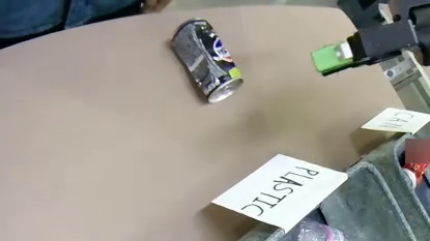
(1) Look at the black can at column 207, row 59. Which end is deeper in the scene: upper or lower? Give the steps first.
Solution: Ends: upper column 183, row 24; lower column 230, row 94
Axis, lower to upper (right, down, forward): (-0.53, -0.80, 0.28)
Result: The upper end.
